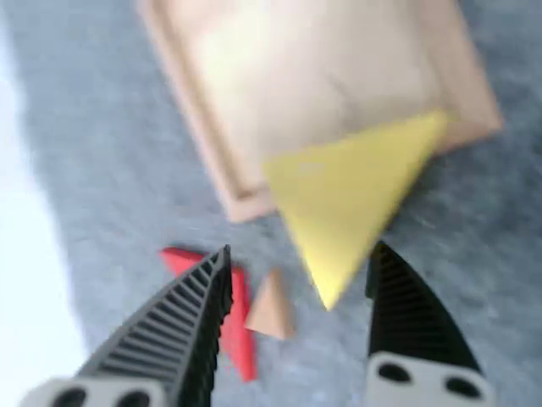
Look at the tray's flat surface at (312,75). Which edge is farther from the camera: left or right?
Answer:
The left edge.
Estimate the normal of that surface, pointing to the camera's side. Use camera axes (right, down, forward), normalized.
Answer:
x=-0.66, y=0.25, z=-0.71
